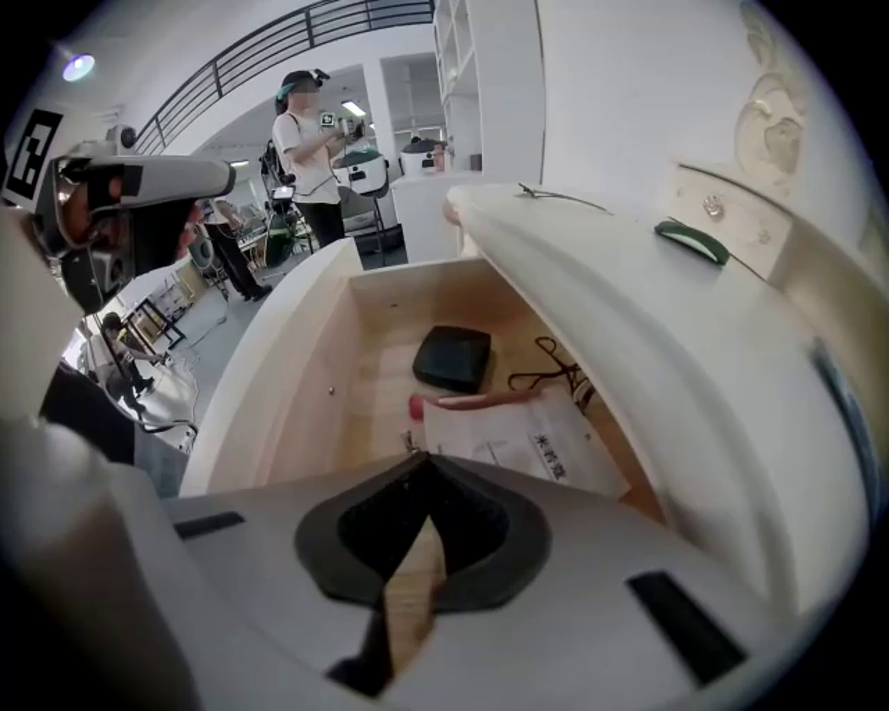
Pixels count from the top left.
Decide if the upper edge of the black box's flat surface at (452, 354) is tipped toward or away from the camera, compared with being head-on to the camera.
away from the camera
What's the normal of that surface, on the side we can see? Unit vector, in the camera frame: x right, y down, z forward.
x=-0.09, y=-0.64, z=-0.77
